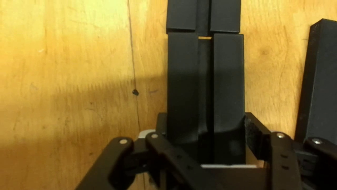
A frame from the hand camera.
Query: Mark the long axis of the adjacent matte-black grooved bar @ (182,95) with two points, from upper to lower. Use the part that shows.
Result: (181,32) and (184,159)
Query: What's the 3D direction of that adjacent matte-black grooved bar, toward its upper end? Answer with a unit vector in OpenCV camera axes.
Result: x=-0.02, y=-1.00, z=0.08
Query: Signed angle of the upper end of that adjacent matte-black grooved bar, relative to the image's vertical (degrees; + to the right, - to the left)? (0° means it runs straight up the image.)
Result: -1
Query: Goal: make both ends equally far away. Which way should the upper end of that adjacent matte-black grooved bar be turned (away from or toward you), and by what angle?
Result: Turn it toward me by 5 degrees.
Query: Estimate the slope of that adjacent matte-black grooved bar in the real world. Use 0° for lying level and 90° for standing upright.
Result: 0 degrees.
